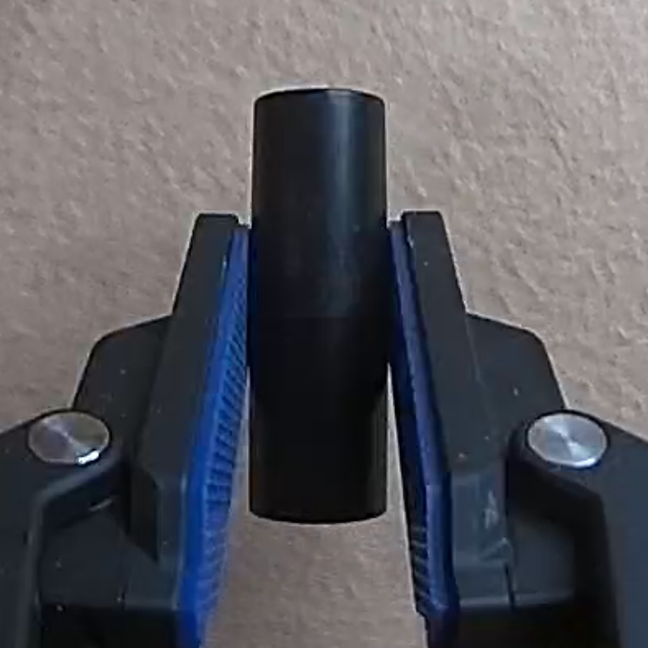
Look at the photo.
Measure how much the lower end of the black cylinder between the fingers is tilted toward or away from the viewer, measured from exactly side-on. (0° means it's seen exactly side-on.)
3° away from the viewer
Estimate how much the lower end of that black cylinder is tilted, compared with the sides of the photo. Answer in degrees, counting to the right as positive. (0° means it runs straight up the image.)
1
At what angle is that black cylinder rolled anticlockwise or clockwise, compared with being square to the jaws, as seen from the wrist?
2° anticlockwise
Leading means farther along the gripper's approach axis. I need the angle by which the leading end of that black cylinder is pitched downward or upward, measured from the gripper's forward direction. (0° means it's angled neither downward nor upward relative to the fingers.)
60° upward
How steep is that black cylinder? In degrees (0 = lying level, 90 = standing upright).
8°
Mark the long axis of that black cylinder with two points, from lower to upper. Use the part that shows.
(323, 525) and (312, 88)
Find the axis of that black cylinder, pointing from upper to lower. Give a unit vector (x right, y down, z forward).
[0.02, 1.00, 0.07]
